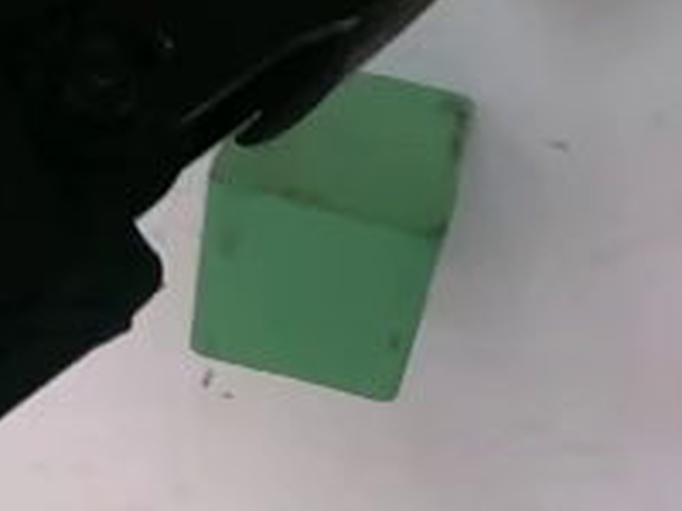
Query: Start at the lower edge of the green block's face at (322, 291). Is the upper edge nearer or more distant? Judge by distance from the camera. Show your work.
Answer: Normal (right, down, forward): (-0.17, 0.59, -0.79)
Result: nearer
